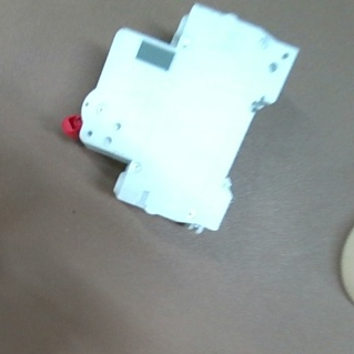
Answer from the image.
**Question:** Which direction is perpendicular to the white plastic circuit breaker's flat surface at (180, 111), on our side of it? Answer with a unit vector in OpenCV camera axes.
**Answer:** x=0.15, y=-0.01, z=-0.99

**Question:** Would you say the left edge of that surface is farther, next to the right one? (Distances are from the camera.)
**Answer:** nope

